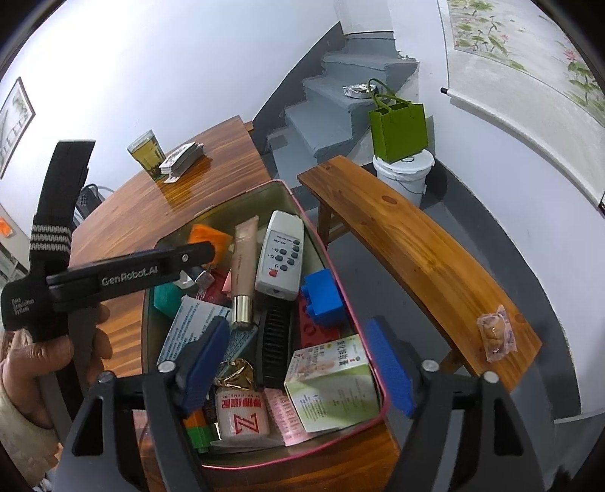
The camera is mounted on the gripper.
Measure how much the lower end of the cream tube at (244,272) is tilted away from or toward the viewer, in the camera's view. toward the viewer by 38 deg
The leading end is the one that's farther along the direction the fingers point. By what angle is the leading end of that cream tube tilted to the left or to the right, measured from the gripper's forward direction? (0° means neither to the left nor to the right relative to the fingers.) to the left by 6 deg
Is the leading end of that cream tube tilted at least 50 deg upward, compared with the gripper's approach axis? no
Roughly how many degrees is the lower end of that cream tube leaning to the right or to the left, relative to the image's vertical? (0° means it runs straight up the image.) to the left by 4 deg
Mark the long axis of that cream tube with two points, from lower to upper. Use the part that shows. (241,330) and (249,215)
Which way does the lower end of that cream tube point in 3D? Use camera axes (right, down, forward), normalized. (0.09, 0.74, -0.67)
